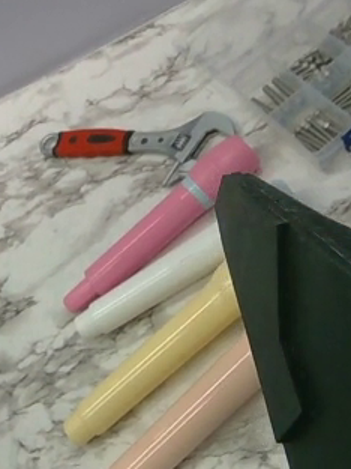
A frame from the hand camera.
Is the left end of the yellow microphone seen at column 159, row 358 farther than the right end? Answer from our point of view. Yes
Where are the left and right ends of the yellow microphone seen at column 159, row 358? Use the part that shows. column 70, row 438 and column 243, row 282
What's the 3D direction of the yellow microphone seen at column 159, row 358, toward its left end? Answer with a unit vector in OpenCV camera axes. (-0.73, 0.67, 0.11)
